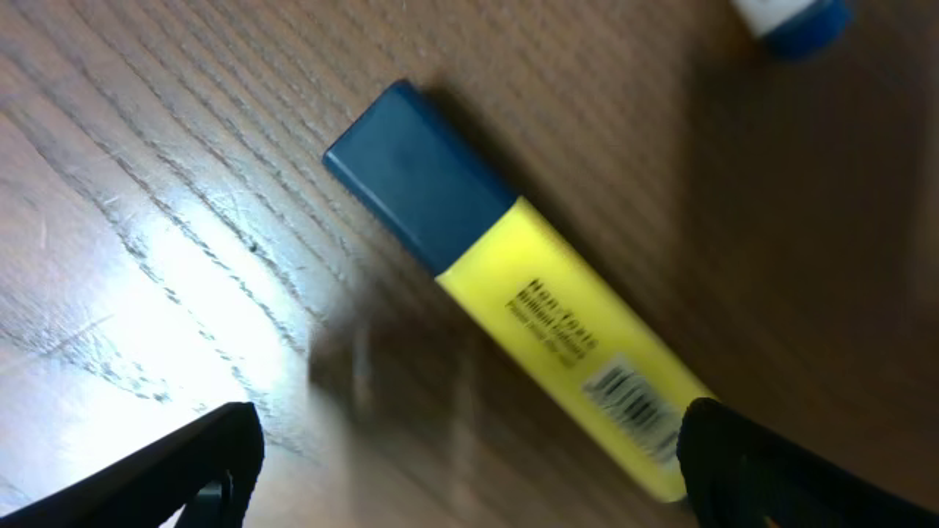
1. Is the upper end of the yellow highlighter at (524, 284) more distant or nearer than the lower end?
nearer
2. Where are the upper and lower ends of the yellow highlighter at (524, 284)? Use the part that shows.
(361, 114) and (705, 476)
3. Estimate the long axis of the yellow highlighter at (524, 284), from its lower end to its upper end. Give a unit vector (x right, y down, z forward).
[-0.68, -0.71, -0.17]
